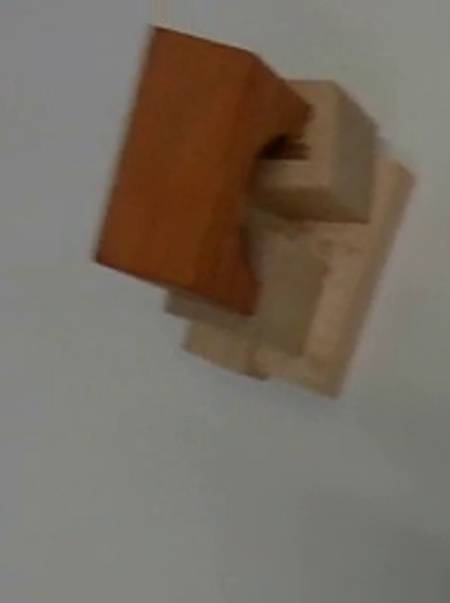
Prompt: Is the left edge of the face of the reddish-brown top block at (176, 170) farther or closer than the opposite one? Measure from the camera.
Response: farther

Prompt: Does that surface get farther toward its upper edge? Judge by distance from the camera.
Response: yes

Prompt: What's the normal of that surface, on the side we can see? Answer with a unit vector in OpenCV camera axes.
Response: (-0.49, -0.20, -0.85)

